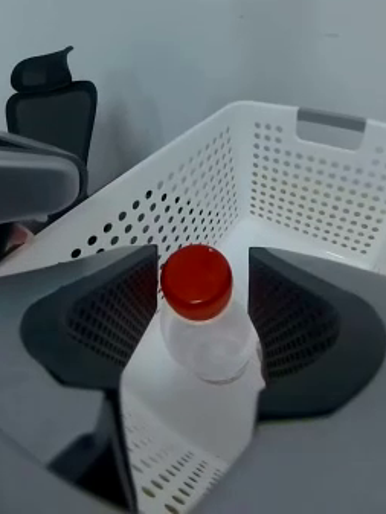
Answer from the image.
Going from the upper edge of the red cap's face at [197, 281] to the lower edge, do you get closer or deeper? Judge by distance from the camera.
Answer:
Closer
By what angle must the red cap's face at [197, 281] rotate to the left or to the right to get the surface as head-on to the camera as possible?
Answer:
Turn it 4° right
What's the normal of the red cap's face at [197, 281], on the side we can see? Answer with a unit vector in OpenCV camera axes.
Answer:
x=-0.08, y=-0.35, z=-0.93
